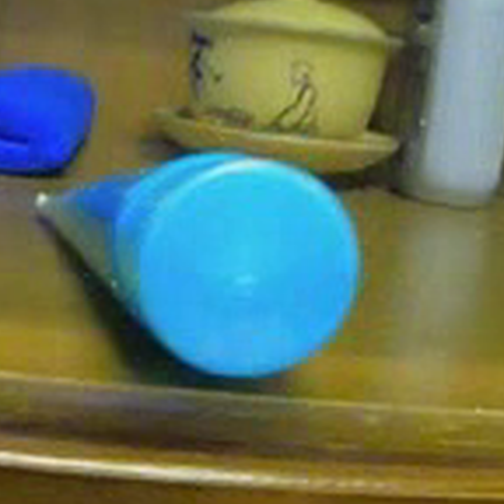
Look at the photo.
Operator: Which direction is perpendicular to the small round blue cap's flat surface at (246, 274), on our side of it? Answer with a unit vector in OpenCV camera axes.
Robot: (0.14, 0.00, -0.99)
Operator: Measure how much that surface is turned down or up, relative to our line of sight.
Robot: 1° down
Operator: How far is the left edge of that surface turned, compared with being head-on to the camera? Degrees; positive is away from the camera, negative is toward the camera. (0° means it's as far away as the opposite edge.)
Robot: -8
